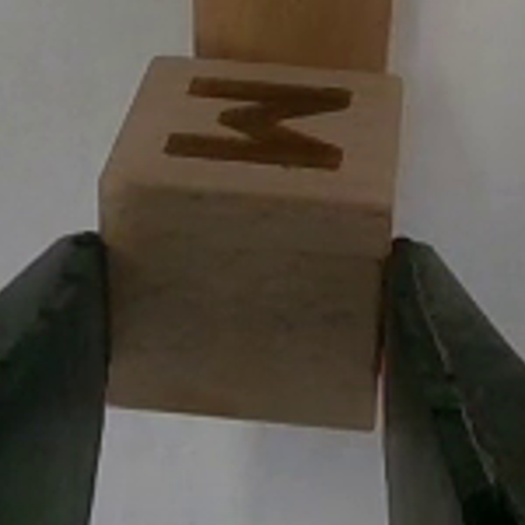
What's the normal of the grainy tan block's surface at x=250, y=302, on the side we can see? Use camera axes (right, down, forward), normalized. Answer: [-0.11, 0.60, -0.80]
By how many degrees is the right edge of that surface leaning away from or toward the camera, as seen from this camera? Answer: Toward by 9 degrees.
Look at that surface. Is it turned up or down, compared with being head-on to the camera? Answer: Down.
